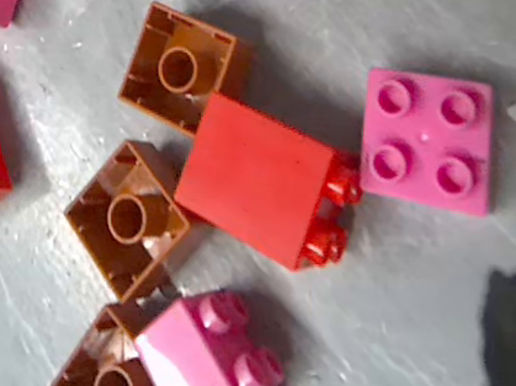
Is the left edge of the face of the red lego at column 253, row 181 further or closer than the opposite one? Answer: Further.
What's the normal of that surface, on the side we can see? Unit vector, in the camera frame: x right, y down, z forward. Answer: (-0.28, 0.05, -0.96)
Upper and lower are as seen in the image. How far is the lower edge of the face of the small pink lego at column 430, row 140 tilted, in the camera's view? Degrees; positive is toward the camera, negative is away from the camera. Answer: 2
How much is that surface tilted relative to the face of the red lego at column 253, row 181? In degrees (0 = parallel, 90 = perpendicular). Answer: 3 degrees.
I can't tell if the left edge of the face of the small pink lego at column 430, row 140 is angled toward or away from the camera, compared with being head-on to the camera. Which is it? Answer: Away from the camera.
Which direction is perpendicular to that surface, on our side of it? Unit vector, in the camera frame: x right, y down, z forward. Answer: (-0.32, 0.01, -0.95)
